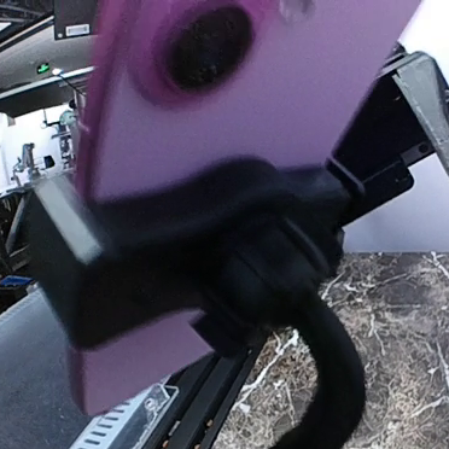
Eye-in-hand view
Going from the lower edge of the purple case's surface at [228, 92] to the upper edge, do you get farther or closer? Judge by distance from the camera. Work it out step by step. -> Normal (right, down, forward): [0.60, 0.56, -0.58]
Result: closer
